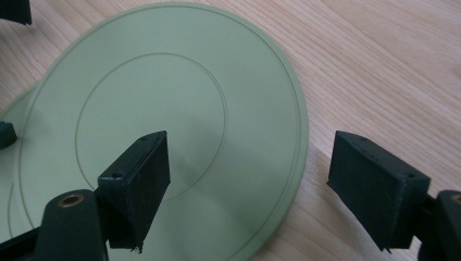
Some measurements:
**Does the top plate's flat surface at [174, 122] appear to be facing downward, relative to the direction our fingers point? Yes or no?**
no

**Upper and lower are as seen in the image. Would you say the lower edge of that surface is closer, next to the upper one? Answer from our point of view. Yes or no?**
yes

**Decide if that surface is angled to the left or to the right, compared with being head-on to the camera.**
left

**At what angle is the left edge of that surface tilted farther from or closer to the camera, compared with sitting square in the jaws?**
farther by 6°

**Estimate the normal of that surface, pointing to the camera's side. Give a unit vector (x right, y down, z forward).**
x=-0.10, y=-0.26, z=-0.96

